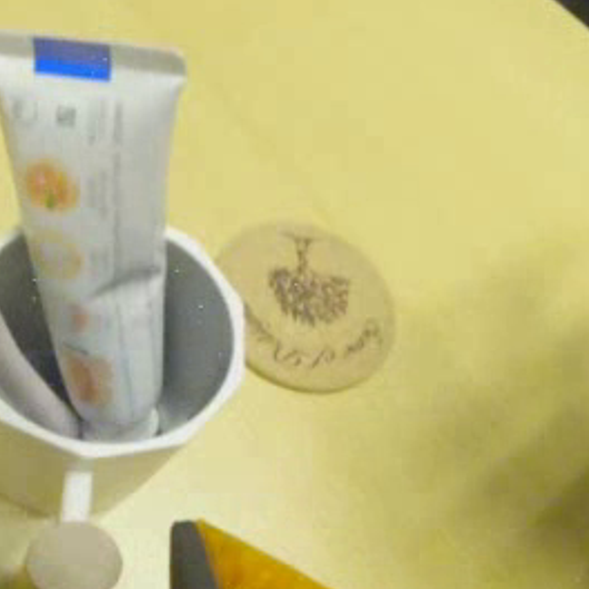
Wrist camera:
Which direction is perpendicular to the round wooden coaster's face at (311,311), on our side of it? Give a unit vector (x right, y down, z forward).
(0.40, -0.48, -0.78)
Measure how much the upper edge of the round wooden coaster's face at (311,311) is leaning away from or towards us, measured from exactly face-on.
30° away
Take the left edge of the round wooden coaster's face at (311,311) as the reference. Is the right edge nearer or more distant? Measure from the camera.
more distant
